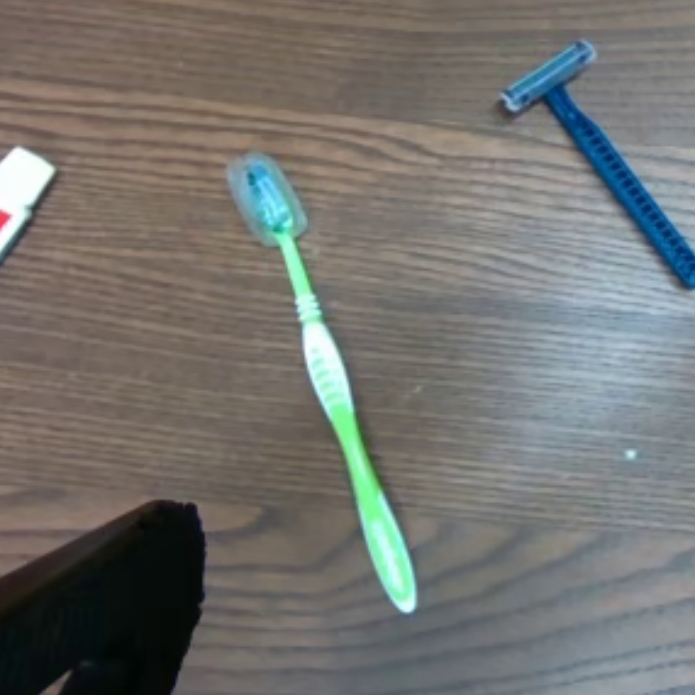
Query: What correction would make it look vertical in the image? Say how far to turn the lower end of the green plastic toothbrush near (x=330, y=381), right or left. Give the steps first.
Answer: Ends: lower (x=408, y=613); upper (x=255, y=152)
Result: Turn it left by 18 deg
